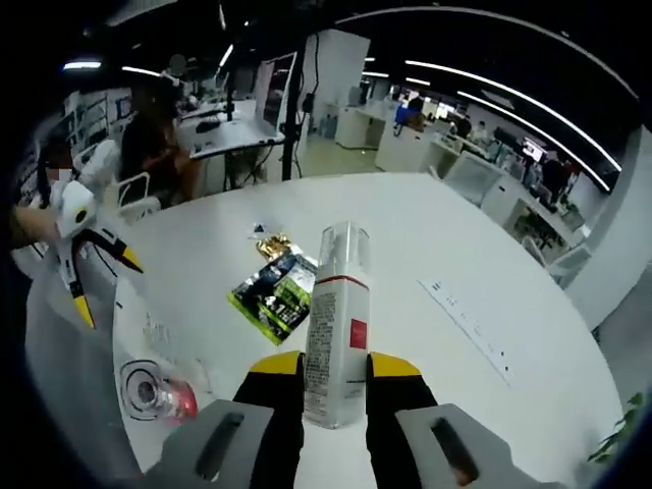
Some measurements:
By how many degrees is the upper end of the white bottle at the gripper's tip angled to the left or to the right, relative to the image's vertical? right by 5°
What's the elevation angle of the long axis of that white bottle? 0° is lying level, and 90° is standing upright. 16°
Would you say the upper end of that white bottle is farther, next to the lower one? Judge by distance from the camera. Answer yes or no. yes
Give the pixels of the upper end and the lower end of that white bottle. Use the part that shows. x=347, y=221 and x=330, y=429
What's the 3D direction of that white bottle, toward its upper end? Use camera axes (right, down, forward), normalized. [0.11, -0.83, 0.54]
